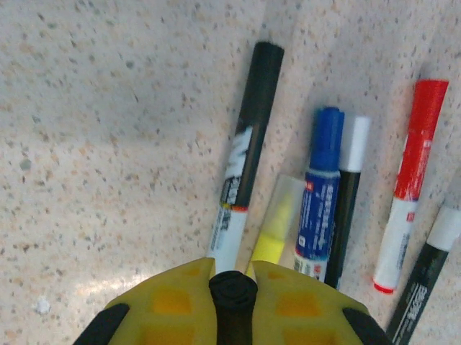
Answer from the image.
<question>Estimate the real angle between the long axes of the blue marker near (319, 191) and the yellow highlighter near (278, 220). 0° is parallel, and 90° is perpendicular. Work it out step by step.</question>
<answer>Ends: upper (329, 107); lower (308, 278)
Axis, lower to upper (right, down, forward): (0.06, -0.98, -0.16)
Other ends: upper (295, 176); lower (261, 265)
Other axis, lower to upper: (0.32, -0.94, -0.13)
Result: 15°</answer>
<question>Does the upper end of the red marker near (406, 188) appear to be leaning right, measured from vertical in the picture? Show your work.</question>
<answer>Ends: upper (432, 79); lower (381, 292)
Result: yes</answer>
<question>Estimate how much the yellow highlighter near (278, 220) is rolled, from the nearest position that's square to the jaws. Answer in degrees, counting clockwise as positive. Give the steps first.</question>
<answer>Ends: upper (295, 176); lower (261, 265)
Axis, lower to upper (right, down, forward): (0.32, -0.94, -0.13)
Fingers: (0.02, -0.46, 0.89)
Result: 20</answer>
